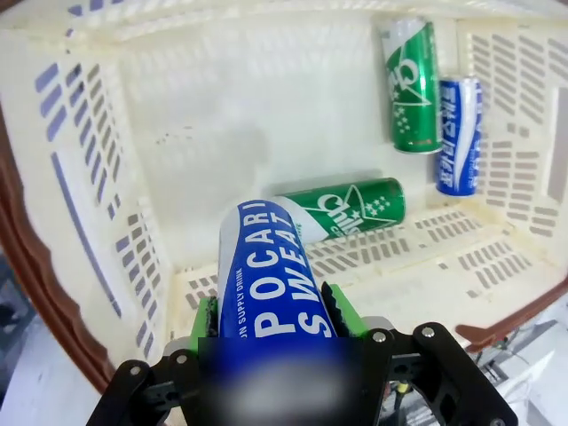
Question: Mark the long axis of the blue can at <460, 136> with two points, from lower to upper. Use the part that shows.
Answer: <454, 196> and <461, 76>

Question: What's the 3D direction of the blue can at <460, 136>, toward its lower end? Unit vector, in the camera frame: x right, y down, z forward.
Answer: x=0.12, y=0.88, z=0.46

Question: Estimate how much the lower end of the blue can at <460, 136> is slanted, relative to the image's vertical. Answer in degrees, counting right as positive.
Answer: -3

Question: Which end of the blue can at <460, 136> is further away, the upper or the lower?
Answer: lower

